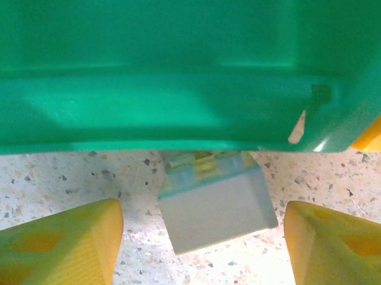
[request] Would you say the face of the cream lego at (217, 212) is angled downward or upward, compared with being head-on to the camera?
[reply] down
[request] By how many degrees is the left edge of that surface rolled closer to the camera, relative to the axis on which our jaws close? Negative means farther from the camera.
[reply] 1
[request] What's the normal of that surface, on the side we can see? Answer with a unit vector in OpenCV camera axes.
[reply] x=-0.03, y=0.17, z=-0.99
